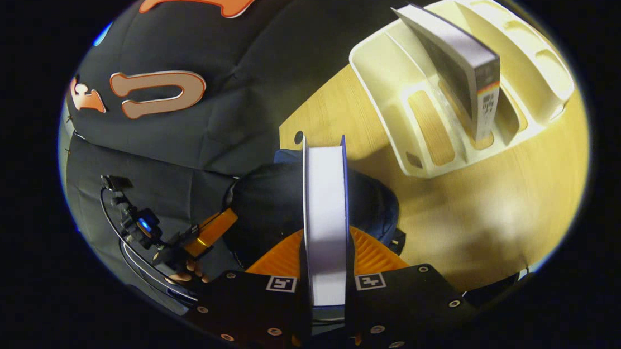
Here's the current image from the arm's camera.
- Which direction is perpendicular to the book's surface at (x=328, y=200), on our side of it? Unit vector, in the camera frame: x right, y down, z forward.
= x=-0.06, y=-0.22, z=-0.97
